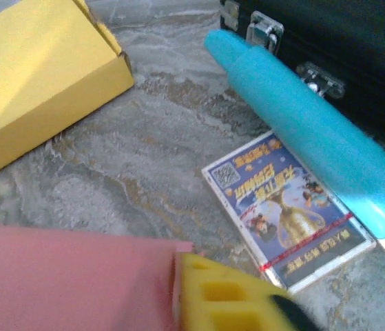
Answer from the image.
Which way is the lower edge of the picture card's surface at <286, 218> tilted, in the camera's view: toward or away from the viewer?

Toward.

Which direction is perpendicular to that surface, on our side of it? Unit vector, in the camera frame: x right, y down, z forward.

(-0.07, -0.40, -0.92)

